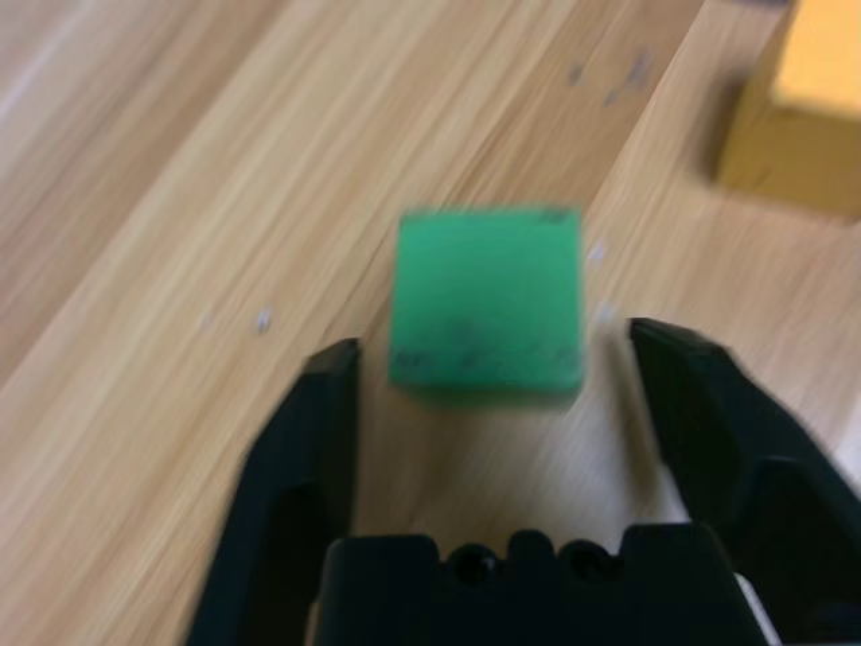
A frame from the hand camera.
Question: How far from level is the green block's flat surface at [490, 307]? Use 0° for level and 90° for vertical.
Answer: 3 deg.

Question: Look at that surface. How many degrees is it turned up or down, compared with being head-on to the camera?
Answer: Up by 16 deg.

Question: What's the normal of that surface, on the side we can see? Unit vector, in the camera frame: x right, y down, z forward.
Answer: x=-0.16, y=-0.25, z=-0.95

